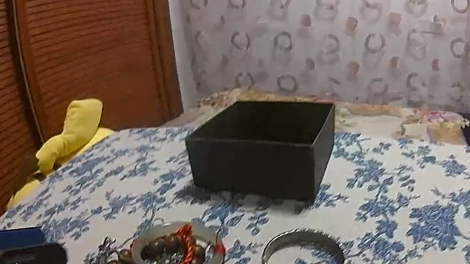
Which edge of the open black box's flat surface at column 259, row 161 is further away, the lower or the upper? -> the lower edge
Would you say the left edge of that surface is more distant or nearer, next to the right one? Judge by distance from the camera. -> more distant
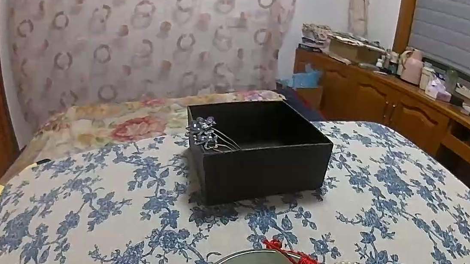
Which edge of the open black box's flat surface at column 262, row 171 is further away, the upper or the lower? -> the lower edge
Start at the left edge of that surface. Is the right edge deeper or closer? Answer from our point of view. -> deeper
